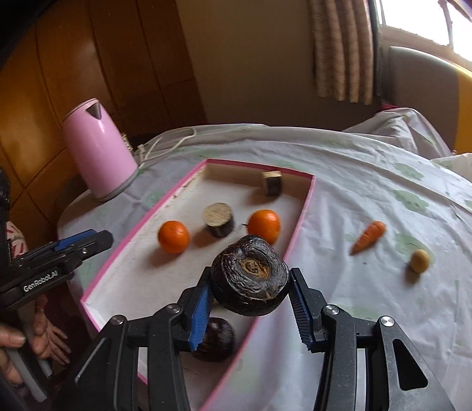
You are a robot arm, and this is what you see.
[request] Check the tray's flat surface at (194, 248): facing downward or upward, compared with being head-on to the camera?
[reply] upward
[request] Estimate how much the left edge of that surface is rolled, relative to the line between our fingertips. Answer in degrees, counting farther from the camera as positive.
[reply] 7
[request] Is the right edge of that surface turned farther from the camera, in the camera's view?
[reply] no
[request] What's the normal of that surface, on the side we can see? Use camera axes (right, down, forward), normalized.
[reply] (-0.18, -0.73, -0.66)
